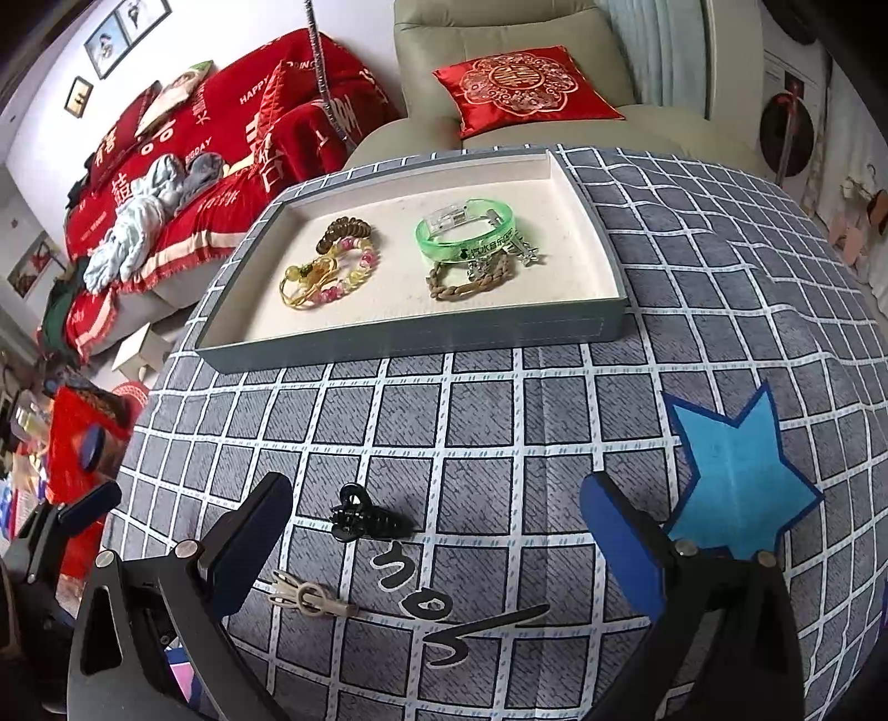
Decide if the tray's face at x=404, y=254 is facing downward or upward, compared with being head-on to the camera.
Up
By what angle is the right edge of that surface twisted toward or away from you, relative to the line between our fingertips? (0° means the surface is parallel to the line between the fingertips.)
13 degrees toward
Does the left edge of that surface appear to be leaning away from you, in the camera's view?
Yes
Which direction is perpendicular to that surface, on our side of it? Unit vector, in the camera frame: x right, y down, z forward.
(-0.20, -0.56, -0.81)
